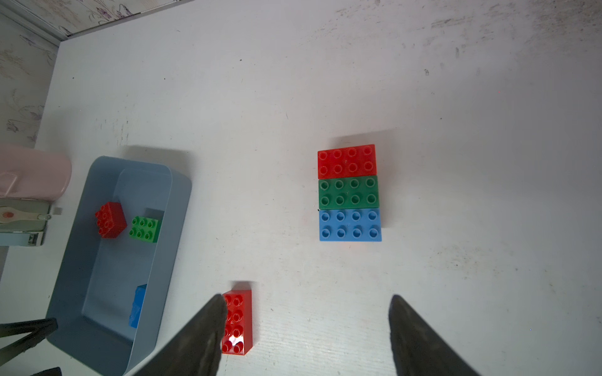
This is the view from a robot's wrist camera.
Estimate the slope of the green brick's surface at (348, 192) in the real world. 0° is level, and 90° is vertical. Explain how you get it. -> Normal (right, down, forward): x=-0.29, y=-0.22, z=-0.93
Up: x=-0.28, y=-0.19, z=-0.94
Result: 2 deg
